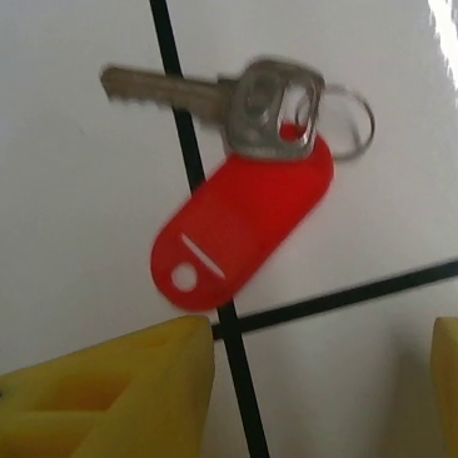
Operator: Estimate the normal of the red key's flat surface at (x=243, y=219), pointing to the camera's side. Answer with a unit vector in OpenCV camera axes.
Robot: x=-0.19, y=-0.01, z=-0.98
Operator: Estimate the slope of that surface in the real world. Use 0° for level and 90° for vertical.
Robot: 1 deg.
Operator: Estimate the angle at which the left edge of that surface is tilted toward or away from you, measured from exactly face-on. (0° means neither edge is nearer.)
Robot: 10 deg away from me.
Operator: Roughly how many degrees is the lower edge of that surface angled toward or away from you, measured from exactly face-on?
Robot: 1 deg toward me.
